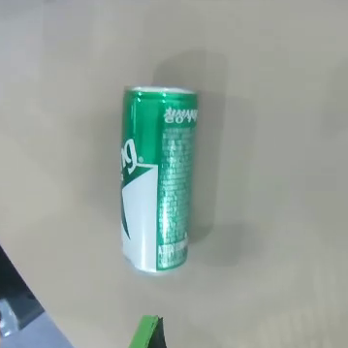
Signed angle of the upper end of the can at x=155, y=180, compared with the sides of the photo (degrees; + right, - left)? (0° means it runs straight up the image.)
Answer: 1
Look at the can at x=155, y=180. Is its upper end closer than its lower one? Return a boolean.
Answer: true
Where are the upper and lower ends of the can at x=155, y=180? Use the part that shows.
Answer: x=159, y=87 and x=155, y=272
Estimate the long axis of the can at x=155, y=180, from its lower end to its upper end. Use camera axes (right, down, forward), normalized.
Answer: [0.04, -0.96, -0.26]
